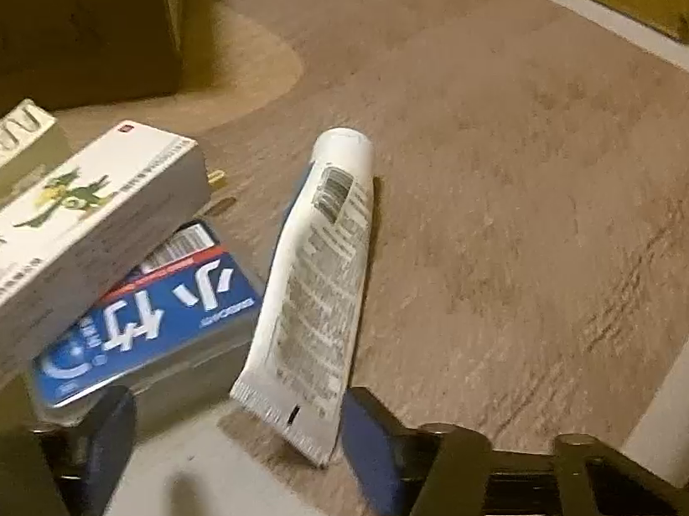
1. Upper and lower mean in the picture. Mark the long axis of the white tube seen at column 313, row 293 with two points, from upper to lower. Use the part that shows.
column 345, row 128 and column 276, row 456
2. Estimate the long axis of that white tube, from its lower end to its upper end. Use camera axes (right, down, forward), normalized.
x=0.13, y=-0.75, z=0.65
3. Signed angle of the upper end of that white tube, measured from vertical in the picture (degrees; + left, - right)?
-12
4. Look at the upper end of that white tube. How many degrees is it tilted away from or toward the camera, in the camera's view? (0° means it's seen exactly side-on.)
40 degrees away from the camera
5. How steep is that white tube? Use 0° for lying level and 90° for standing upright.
0 degrees
